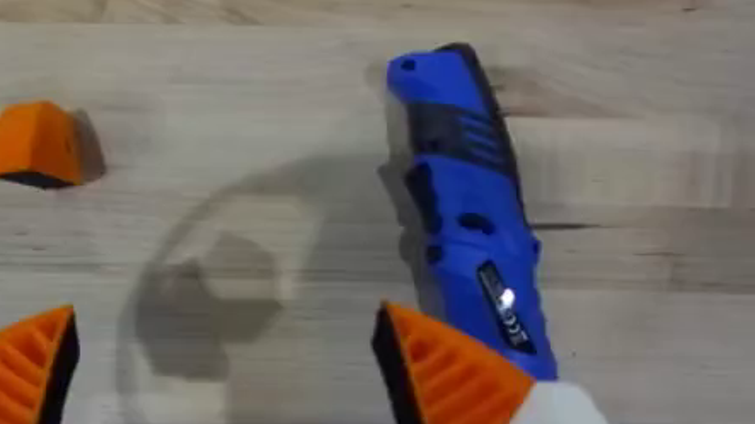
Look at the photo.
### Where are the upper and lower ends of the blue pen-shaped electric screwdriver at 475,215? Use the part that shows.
432,43 and 516,385

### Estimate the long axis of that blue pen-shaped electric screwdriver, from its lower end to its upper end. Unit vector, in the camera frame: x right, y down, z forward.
(-0.25, -0.97, 0.05)

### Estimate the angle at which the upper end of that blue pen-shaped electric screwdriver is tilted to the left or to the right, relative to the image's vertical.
To the left by 14 degrees

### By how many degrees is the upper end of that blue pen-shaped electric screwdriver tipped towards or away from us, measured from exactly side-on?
Away from us by 1 degree

